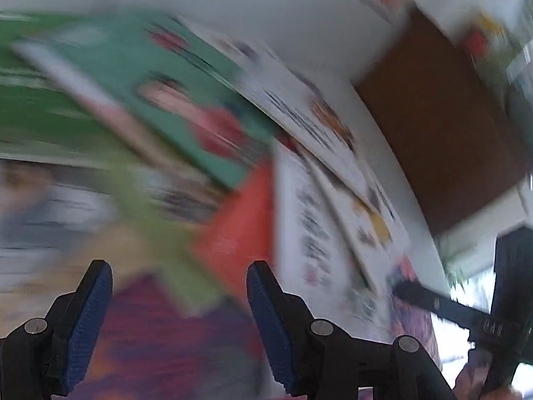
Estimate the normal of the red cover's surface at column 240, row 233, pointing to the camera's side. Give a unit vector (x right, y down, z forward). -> [0.58, -0.38, -0.72]
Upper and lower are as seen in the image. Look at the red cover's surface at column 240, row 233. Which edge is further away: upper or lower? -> Upper
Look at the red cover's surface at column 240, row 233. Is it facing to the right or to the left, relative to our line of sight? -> Right
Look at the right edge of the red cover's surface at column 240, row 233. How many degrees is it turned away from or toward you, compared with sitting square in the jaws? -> Away by 20°
